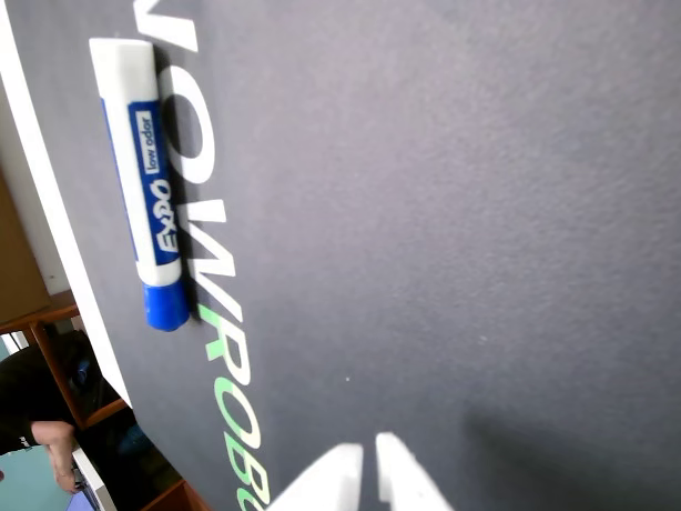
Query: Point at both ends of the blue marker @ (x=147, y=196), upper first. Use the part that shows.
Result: (x=121, y=38) and (x=170, y=331)
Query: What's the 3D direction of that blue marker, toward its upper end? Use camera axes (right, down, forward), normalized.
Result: (0.09, -0.87, -0.48)
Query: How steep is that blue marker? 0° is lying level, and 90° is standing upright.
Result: 0 deg
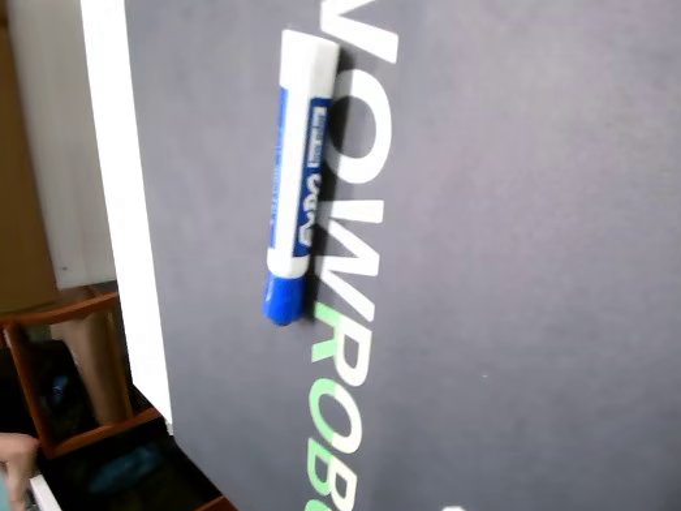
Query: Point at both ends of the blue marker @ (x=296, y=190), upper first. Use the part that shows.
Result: (x=314, y=36) and (x=280, y=324)
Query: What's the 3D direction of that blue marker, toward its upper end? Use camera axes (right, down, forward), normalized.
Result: (0.17, -0.88, -0.43)
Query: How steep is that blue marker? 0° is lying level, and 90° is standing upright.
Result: 0 deg
